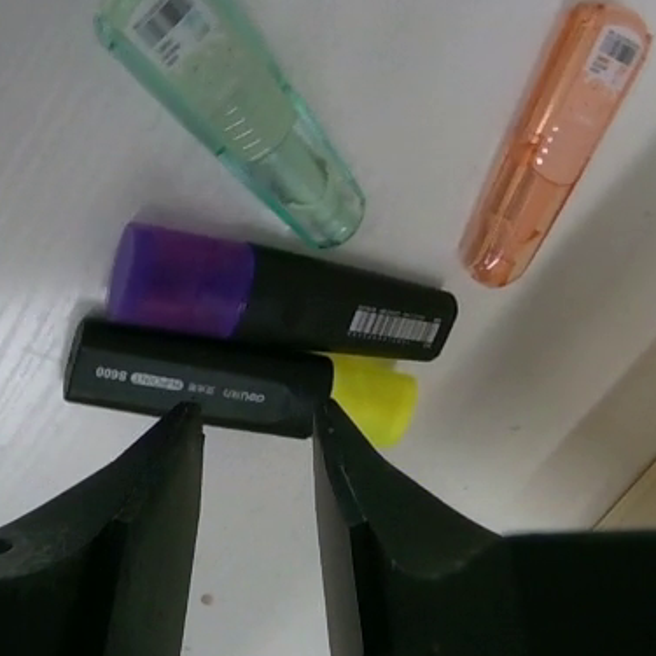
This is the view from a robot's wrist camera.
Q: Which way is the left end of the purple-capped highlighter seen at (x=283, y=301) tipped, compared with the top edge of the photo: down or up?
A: up
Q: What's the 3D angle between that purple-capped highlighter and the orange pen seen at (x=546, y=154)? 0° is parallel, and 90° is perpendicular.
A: 87 deg
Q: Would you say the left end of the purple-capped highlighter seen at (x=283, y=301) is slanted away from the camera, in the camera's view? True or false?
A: false
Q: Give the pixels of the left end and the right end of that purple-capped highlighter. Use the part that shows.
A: (x=112, y=269) and (x=452, y=333)
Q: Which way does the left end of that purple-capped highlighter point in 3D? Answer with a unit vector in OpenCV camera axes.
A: (-0.85, -0.15, -0.50)
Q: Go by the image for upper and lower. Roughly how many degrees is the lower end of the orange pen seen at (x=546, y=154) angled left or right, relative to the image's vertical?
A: 29 deg left
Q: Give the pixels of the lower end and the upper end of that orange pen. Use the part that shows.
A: (x=476, y=280) and (x=627, y=9)
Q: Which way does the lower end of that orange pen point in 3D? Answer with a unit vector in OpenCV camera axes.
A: (-0.41, 0.85, 0.34)
